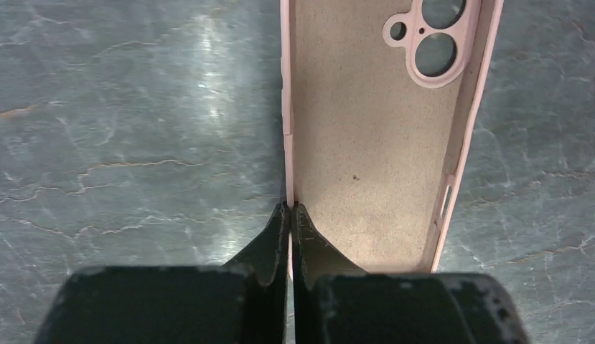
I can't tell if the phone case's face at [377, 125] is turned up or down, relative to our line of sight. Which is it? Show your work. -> Normal (right, down, forward): (0.03, 0.43, -0.90)
Result: Down.
